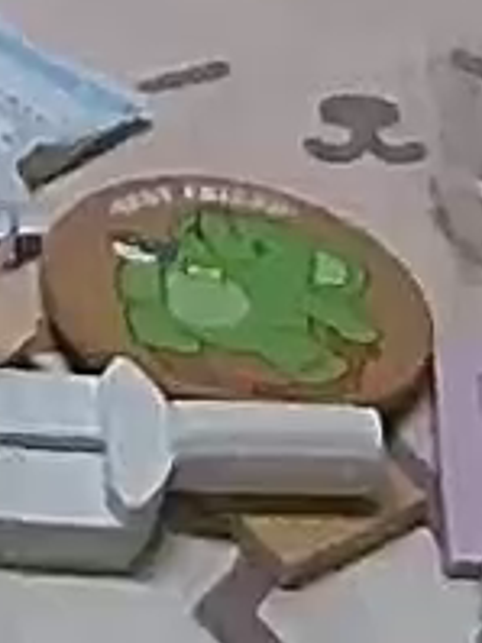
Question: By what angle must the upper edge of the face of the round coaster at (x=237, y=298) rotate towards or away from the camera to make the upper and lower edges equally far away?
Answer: turn it 54 deg towards the camera

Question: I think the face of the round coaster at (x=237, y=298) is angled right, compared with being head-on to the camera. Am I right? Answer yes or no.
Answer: yes

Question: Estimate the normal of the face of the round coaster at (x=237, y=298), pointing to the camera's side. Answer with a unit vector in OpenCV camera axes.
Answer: [0.24, -0.78, -0.58]

